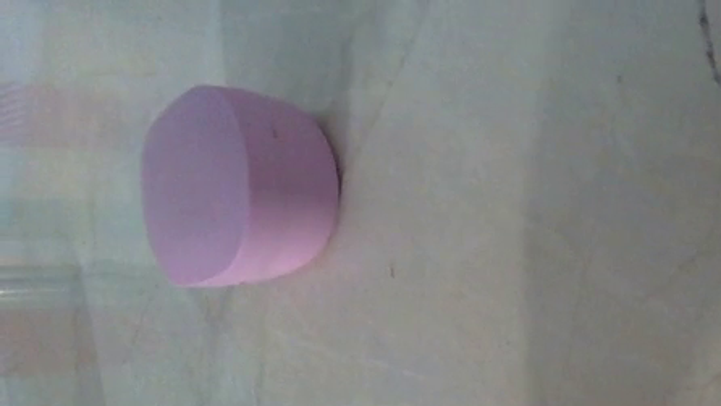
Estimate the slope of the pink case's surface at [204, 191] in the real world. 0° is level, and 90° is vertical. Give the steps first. Normal (right, down, forward): x=-0.80, y=-0.02, z=-0.60
Up: x=-0.81, y=-0.01, z=-0.58
Result: 2°.
